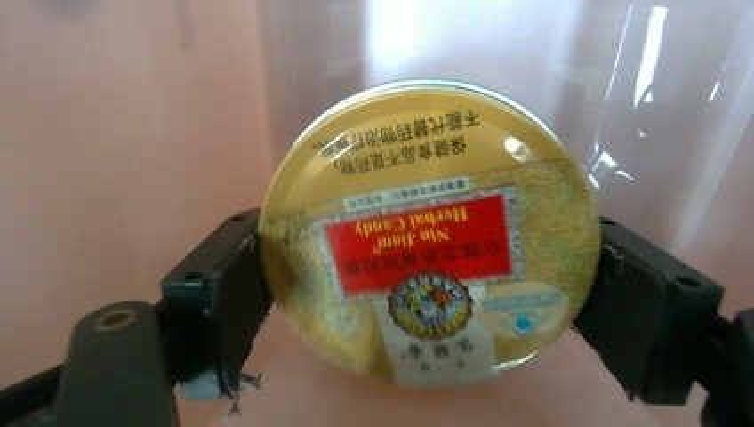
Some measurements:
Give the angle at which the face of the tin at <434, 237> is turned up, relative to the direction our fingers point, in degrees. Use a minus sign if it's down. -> -1
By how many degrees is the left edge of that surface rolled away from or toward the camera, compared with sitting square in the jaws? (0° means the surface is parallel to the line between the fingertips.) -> Away by 6 deg.
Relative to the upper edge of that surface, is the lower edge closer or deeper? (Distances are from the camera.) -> Deeper.
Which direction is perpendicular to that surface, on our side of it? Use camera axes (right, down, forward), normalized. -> [-0.09, 0.32, -0.94]
